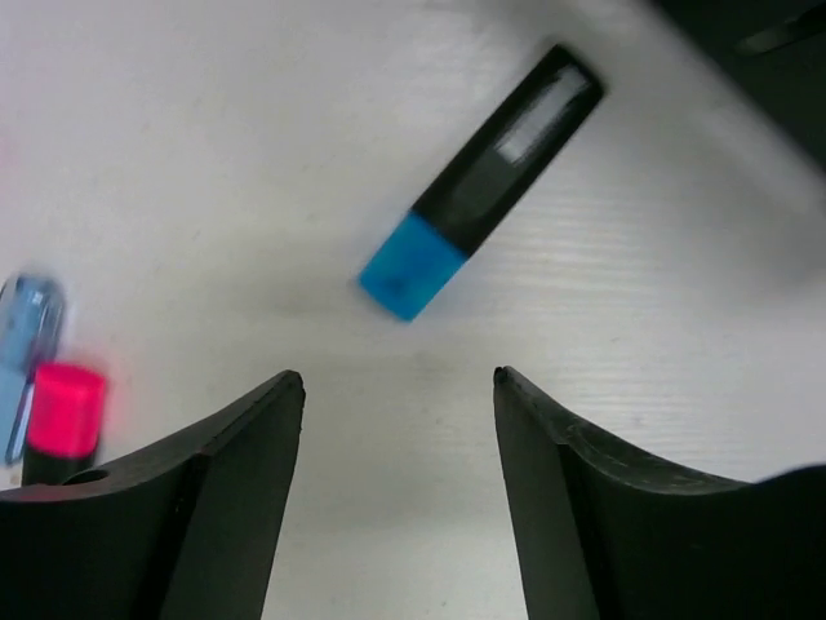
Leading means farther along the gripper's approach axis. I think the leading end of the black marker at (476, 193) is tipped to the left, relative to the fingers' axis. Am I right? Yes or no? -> no
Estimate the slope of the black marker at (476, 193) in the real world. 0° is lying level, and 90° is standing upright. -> 11 deg
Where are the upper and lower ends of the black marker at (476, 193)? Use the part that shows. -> (586, 66) and (380, 304)
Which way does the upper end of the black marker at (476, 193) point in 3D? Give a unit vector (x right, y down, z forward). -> [0.65, -0.76, -0.03]
